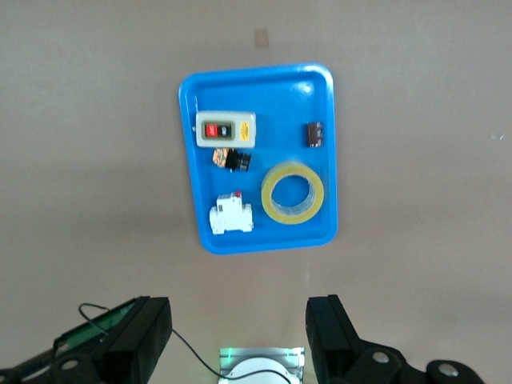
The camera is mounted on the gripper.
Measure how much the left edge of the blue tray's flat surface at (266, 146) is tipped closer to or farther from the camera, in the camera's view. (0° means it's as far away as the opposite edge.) closer by 3 degrees
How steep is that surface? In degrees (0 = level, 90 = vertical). 0 degrees
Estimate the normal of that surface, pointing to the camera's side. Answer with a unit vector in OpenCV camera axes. (0.02, 0.26, -0.97)
